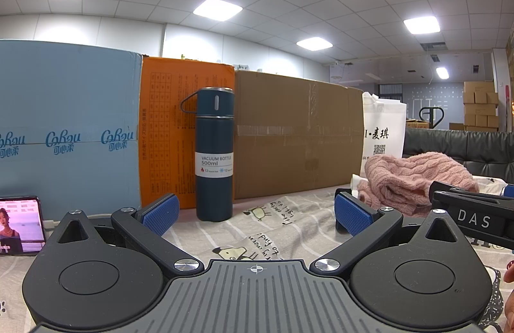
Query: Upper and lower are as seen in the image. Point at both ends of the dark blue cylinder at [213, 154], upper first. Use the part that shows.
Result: [216, 87] and [214, 221]
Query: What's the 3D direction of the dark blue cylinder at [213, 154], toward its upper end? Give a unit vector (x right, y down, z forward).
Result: x=0.03, y=-0.99, z=-0.15
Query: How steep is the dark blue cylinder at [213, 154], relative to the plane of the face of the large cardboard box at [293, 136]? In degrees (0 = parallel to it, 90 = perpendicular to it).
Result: 1°
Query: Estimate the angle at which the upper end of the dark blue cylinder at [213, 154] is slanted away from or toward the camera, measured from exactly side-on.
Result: 6° toward the camera
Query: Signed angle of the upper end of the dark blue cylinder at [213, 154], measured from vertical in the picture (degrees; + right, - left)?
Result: 1
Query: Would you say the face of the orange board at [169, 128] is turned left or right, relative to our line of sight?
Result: right
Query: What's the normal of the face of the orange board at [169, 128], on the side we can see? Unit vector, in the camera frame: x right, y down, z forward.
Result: x=0.52, y=0.14, z=-0.84
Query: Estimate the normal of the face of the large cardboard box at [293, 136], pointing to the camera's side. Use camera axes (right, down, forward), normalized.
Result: x=0.45, y=0.17, z=-0.87
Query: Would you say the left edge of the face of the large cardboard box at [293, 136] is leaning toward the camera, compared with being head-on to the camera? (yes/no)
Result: yes
